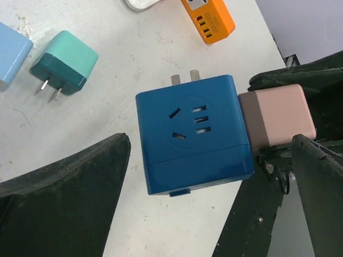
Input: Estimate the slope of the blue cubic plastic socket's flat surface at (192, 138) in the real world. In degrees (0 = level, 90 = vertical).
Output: 53°
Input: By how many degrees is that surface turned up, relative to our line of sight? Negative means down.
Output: 9
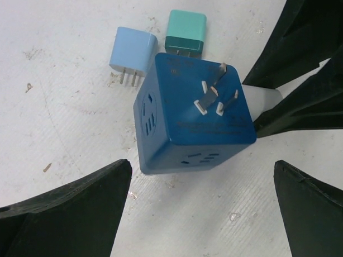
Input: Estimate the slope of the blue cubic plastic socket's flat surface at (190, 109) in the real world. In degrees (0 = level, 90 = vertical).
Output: 33°
